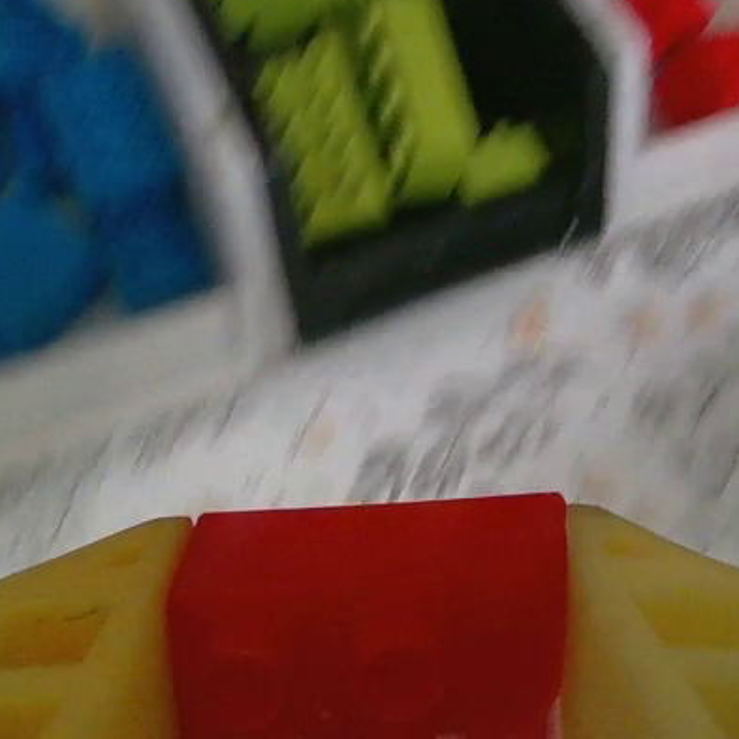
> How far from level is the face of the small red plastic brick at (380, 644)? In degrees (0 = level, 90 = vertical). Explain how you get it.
Normal (right, down, forward): x=0.03, y=0.29, z=-0.96
Up: x=0.18, y=-0.27, z=-0.94
Result: 34°
